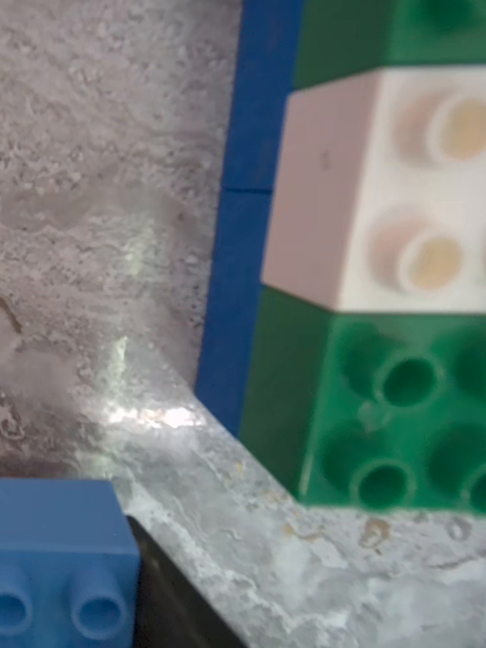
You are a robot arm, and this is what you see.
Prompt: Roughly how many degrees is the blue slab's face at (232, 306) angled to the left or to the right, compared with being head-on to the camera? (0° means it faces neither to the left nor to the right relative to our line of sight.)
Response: 62 degrees left

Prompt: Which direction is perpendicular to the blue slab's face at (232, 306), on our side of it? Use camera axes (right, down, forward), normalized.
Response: x=-0.87, y=0.00, z=-0.49

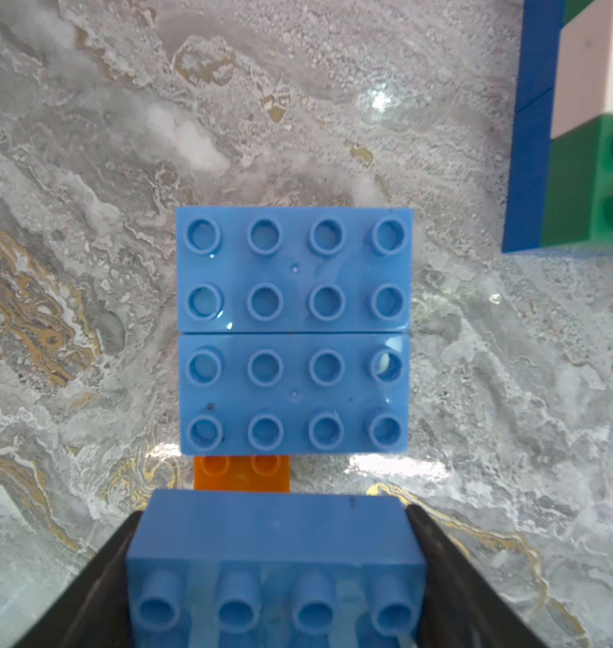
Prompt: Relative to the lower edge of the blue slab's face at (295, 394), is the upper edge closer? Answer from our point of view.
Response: yes

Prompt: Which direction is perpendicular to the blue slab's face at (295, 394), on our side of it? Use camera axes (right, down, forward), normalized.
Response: x=0.13, y=0.10, z=-0.99

